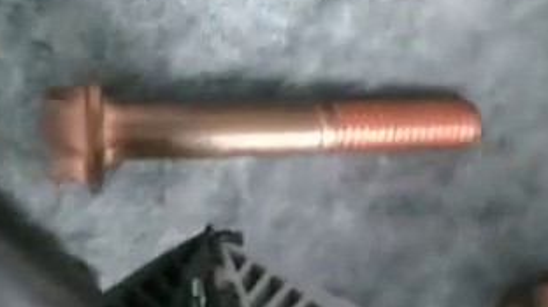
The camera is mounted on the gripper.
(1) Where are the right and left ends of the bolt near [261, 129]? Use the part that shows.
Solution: [480, 121] and [43, 138]
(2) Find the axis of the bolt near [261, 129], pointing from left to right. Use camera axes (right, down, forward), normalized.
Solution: x=0.99, y=-0.04, z=0.13
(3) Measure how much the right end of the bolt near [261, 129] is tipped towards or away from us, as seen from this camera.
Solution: 7 deg away from us
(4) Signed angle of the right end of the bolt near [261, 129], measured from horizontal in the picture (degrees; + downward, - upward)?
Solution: -2
